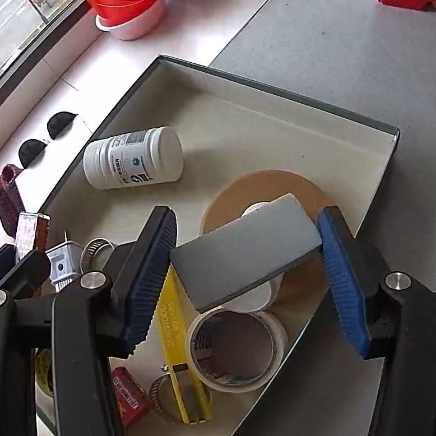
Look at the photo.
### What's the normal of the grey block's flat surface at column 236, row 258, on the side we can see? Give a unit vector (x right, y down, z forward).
(-0.09, -0.51, -0.86)

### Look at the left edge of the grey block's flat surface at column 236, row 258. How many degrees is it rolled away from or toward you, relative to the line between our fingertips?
2° away

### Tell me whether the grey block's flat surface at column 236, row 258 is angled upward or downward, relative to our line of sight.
up

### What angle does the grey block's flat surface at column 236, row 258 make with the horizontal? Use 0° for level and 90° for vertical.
16°

